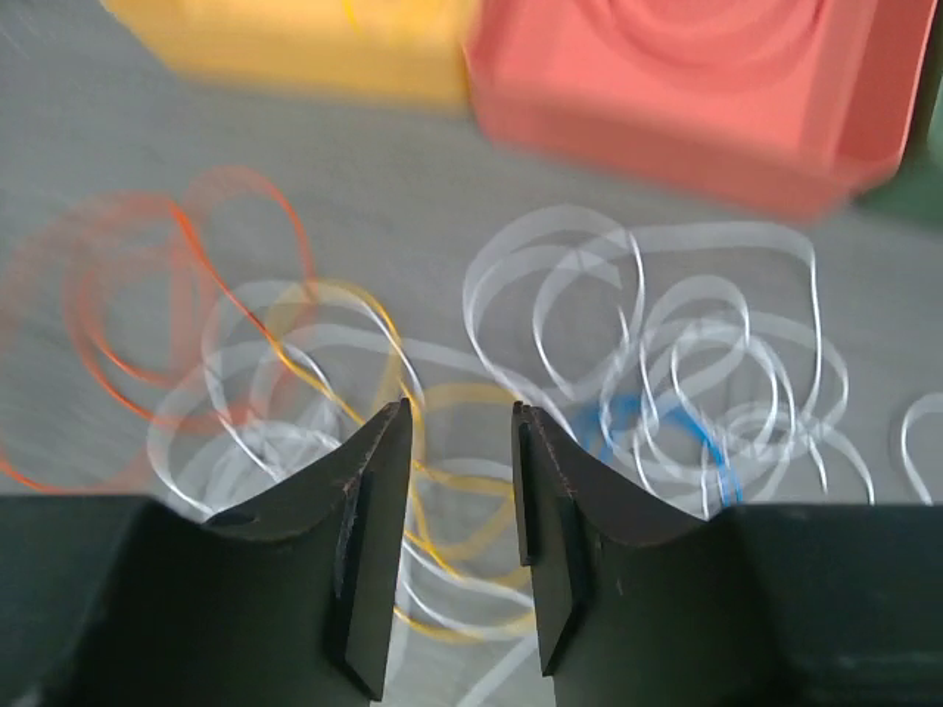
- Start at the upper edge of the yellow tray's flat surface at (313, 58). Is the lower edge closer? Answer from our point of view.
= Nope
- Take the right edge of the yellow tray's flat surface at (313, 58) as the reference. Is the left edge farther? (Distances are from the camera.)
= Yep
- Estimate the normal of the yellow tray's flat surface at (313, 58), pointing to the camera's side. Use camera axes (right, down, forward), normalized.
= (-0.17, 0.98, -0.08)
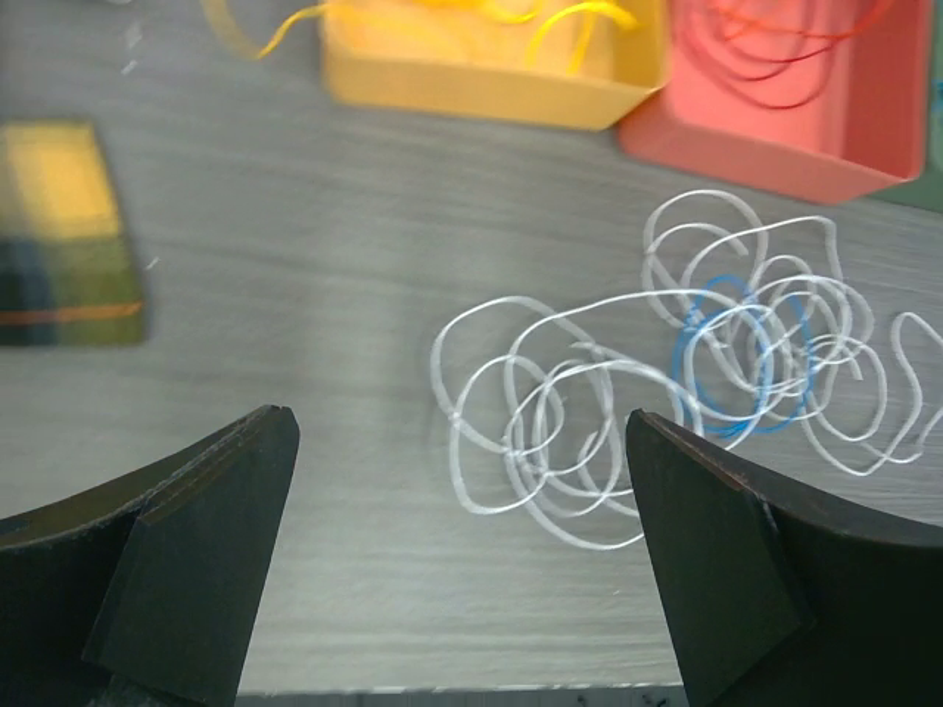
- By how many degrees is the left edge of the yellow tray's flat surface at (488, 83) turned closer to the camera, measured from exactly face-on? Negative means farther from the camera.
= 1
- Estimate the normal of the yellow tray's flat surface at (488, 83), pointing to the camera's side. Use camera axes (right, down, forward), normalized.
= (0.00, 1.00, -0.03)
